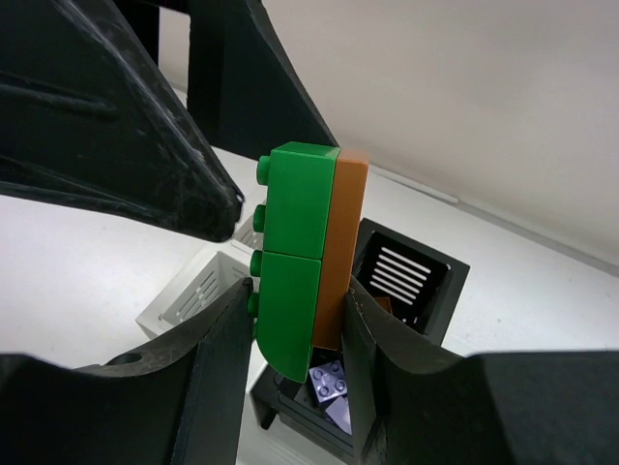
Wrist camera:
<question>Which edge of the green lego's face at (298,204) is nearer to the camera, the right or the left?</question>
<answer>right</answer>
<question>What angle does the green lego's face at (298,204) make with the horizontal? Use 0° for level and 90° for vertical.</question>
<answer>57°</answer>
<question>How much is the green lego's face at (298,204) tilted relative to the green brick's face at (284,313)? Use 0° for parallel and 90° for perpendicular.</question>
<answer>3°</answer>
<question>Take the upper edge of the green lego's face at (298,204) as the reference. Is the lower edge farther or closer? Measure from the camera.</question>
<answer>farther</answer>
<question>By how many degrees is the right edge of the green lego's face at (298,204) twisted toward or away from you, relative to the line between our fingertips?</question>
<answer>toward by 8°</answer>
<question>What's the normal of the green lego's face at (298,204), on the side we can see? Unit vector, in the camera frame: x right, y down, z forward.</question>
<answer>(-0.15, 0.31, -0.94)</answer>
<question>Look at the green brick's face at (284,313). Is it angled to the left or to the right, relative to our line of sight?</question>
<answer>left</answer>
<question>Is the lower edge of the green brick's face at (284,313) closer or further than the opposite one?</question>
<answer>further</answer>
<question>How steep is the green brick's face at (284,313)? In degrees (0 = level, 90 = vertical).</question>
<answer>59°</answer>
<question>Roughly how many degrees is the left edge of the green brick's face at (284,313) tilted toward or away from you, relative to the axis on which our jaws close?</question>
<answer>away by 5°</answer>
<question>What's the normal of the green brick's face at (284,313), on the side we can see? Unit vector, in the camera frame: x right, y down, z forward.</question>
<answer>(-0.10, 0.34, -0.93)</answer>
